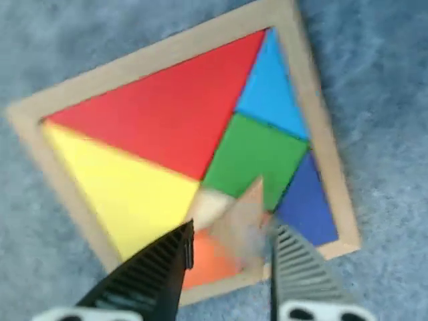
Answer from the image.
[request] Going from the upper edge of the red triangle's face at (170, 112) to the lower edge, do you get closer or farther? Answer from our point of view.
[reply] Farther.
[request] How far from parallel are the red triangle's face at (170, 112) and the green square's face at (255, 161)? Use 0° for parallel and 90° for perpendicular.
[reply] 1°.
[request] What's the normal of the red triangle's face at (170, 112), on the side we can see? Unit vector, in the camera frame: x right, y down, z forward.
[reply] (-0.01, 0.41, -0.91)
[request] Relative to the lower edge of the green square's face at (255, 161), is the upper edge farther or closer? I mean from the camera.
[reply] Closer.
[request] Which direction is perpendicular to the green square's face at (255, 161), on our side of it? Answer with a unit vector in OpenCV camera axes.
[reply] (0.01, 0.42, -0.91)
